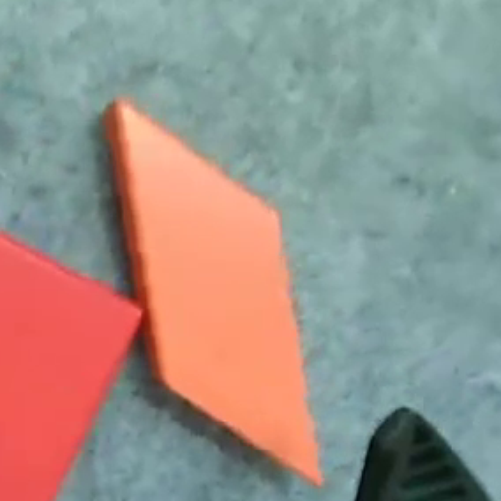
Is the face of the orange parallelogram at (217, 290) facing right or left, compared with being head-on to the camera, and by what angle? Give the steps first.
Normal (right, down, forward): (0.42, -0.02, -0.91)
Result: 23° right
